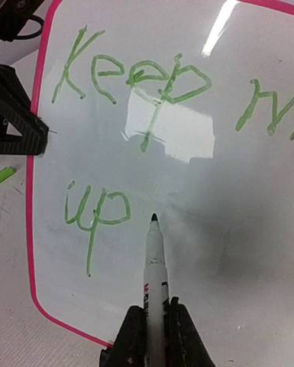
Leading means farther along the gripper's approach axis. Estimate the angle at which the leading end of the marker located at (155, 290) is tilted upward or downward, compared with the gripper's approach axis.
Up by 2°
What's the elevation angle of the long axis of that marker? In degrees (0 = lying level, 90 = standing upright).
26°
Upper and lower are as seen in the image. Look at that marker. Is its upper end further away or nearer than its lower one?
Further away
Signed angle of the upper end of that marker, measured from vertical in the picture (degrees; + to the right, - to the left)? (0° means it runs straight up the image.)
0
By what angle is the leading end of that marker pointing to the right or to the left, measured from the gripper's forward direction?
0°
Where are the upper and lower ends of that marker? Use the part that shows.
(155, 214) and (156, 366)
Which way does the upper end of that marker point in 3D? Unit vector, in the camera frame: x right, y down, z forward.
[0.02, -0.48, 0.88]
